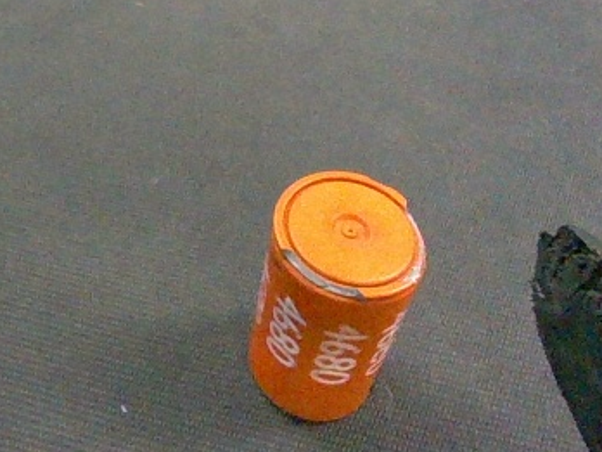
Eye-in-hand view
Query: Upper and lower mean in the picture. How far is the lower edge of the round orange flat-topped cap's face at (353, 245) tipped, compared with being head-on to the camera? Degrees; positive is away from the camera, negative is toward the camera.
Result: -37
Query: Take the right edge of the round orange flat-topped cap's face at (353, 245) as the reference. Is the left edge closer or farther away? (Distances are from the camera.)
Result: Closer.
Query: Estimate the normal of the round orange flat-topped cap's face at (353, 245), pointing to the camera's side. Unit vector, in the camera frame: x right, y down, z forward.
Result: [0.17, -0.60, -0.78]
